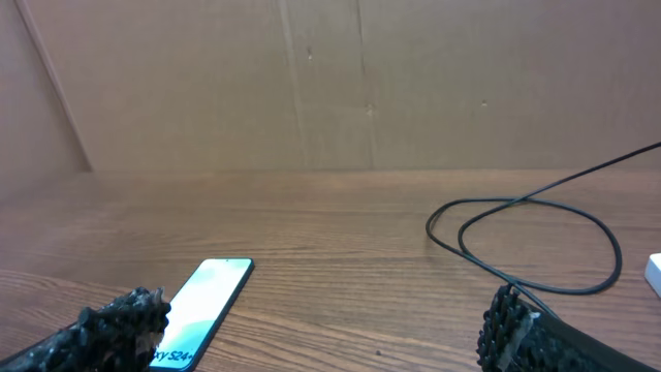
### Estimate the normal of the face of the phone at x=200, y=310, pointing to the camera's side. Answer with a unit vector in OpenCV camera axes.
[-0.18, -0.89, -0.42]

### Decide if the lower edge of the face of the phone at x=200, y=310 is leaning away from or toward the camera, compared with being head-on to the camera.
Toward

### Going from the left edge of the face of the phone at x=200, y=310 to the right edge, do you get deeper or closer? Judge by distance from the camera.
Closer

